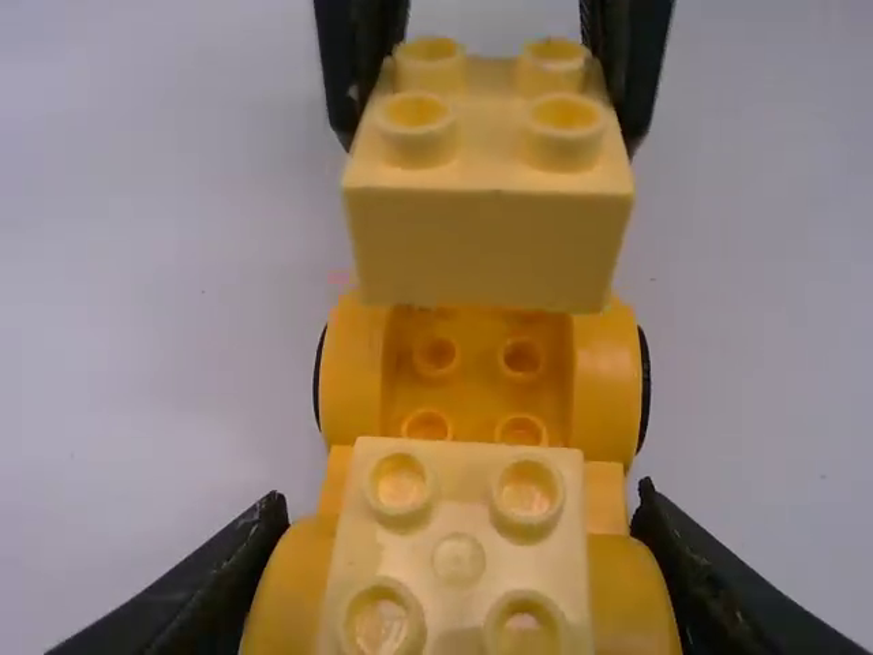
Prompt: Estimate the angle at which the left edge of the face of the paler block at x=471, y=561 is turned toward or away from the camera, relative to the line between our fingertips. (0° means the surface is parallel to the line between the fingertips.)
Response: 3° away from the camera

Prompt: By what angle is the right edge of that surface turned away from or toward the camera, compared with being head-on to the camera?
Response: 1° toward the camera

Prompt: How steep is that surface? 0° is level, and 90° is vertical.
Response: 1°

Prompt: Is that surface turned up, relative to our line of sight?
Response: yes

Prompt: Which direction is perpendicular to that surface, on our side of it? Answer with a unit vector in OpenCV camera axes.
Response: x=-0.08, y=-0.58, z=-0.81

